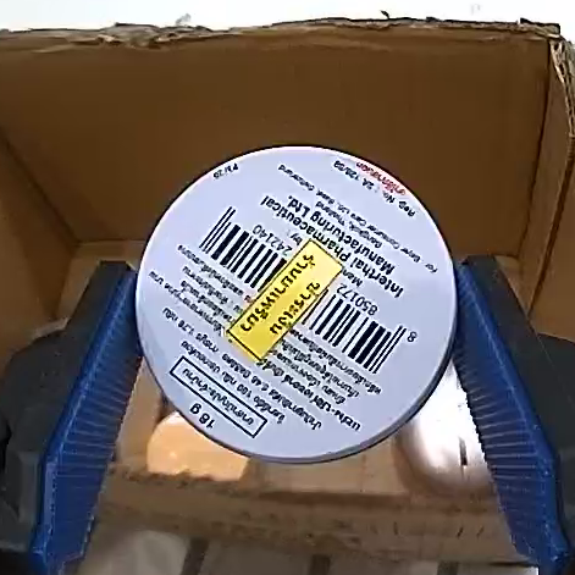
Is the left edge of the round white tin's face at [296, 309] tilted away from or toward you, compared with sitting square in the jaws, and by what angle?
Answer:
6 degrees away
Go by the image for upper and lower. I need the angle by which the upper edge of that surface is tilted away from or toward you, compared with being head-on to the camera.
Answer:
7 degrees away
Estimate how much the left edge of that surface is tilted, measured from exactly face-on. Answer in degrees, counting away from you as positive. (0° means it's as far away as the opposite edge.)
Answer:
6
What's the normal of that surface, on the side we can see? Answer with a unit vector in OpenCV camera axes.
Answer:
[-0.12, -0.15, -0.98]
